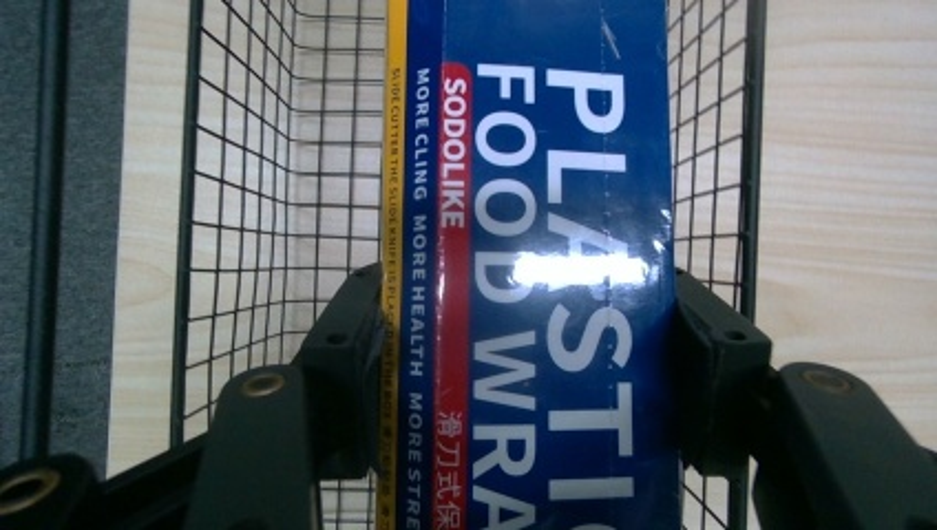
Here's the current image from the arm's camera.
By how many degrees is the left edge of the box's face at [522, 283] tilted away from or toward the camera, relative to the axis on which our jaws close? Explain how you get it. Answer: Normal (right, down, forward): (0.11, -0.08, -0.99)
Line between the fingertips: (1.00, 0.00, 0.00)
Result: Toward by 6 degrees
